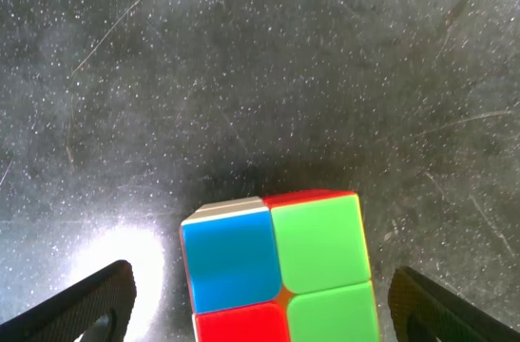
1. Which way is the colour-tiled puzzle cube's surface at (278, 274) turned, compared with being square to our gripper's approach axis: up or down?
up
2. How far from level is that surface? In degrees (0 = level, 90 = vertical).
1 degree
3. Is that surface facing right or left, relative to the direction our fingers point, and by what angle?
5 degrees right
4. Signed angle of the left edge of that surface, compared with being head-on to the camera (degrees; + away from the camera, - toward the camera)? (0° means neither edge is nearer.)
-7
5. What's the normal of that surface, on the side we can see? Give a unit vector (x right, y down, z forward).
(0.06, -0.05, -1.00)
